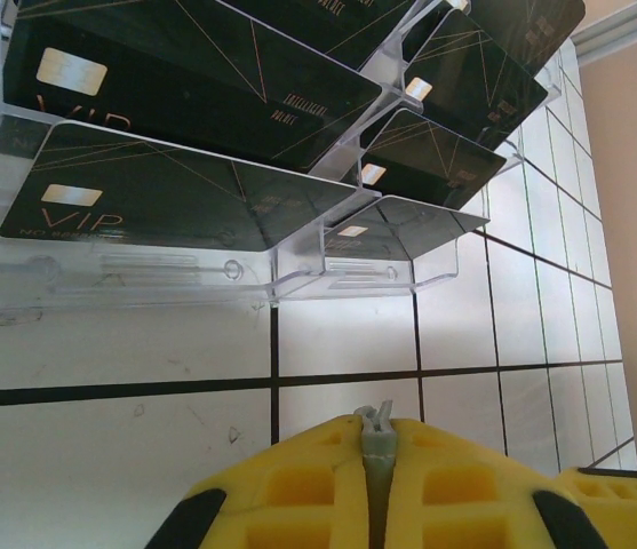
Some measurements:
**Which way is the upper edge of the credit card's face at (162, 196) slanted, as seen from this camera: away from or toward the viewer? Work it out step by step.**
Normal (right, down, forward): x=0.24, y=0.94, z=-0.26
Result: toward the viewer

